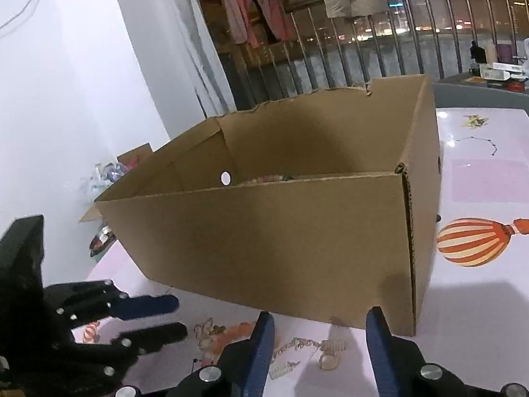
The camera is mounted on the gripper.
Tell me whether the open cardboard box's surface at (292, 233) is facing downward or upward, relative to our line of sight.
Downward.
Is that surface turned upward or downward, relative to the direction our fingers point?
Downward.
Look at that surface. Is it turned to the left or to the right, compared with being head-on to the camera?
To the left.
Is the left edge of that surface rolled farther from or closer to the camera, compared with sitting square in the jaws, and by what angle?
21 degrees farther from the camera.
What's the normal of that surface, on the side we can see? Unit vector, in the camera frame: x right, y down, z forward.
x=-0.47, y=0.59, z=-0.65
